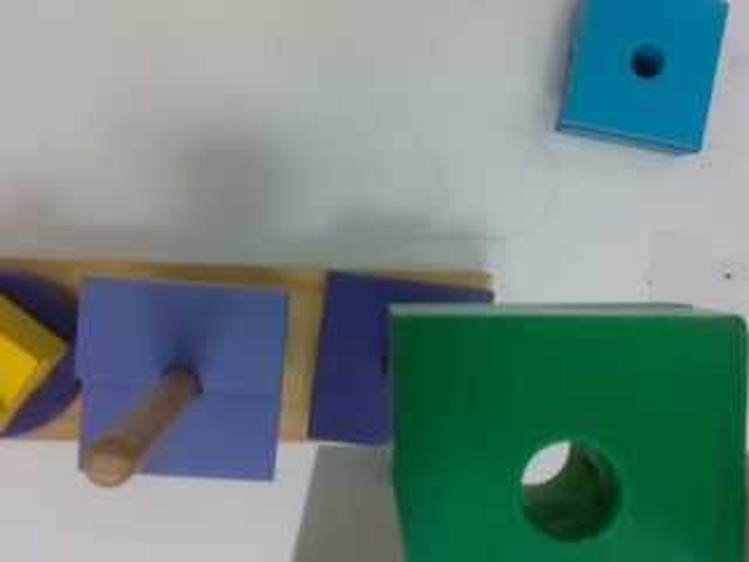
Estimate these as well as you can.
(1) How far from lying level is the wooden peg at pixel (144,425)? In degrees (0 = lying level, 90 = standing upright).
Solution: 88°.
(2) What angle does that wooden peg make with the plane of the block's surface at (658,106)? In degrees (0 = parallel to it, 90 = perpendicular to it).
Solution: 89°.
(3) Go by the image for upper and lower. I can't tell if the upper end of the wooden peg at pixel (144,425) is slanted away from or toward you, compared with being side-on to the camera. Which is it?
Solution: Away.
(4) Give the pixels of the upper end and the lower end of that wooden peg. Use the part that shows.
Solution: (191,373) and (93,482)
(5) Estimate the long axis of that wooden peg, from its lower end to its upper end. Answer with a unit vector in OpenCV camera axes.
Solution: [-0.05, -0.09, 0.99]
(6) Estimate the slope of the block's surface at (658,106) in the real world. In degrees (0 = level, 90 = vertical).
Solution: 3°.
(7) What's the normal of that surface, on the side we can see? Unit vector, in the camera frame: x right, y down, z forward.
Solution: [0.04, 0.09, -0.99]
